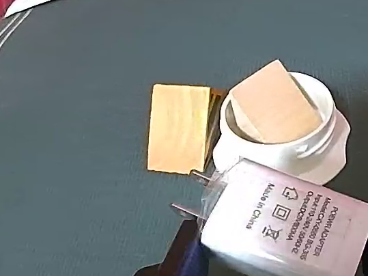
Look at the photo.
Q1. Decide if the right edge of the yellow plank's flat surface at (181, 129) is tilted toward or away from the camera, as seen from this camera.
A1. toward the camera

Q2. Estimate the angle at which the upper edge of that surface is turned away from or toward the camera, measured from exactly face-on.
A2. 0 degrees

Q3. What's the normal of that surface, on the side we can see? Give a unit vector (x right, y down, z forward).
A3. x=-0.41, y=0.02, z=-0.91

